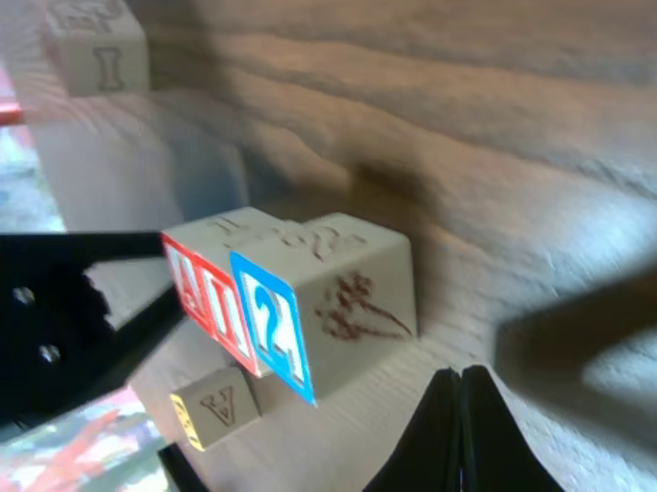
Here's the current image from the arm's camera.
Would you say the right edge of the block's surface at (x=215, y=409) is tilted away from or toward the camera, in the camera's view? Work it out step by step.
Normal (right, down, forward): (0.44, -0.12, -0.89)
Result: Away.
